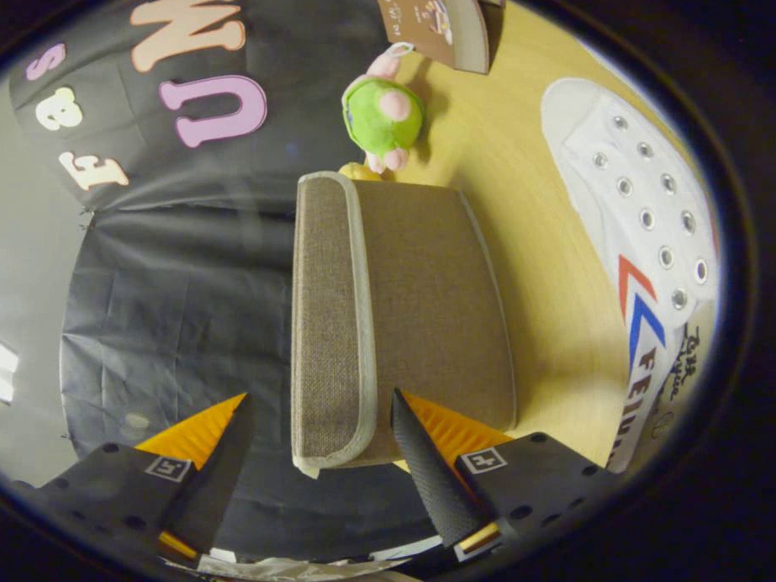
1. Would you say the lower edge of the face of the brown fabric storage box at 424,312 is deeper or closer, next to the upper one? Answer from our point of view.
closer
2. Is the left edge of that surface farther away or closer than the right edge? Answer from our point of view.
closer
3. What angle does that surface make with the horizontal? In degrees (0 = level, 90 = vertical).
85 deg
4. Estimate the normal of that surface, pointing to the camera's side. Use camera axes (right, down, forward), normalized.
(0.37, -0.38, -0.85)
